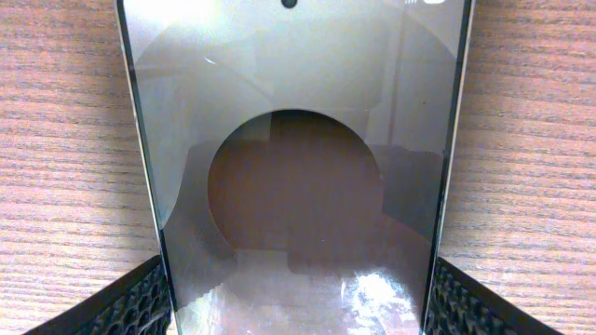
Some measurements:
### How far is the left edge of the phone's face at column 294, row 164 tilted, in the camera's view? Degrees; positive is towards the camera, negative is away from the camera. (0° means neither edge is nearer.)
-2

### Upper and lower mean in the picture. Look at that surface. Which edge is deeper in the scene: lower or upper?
Lower.

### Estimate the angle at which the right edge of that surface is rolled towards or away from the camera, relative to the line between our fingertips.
1° towards.

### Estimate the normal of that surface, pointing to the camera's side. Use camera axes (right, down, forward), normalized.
x=-0.03, y=0.32, z=-0.95

